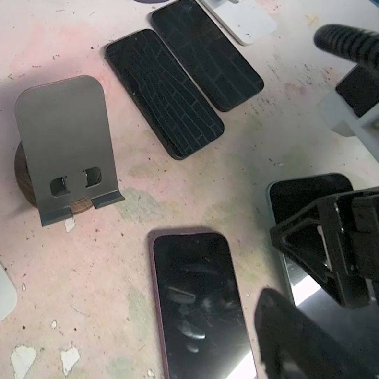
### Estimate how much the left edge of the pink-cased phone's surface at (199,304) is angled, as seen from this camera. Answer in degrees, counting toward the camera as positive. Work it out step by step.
Normal (right, down, forward): (0.36, -0.24, -0.90)
Result: 22

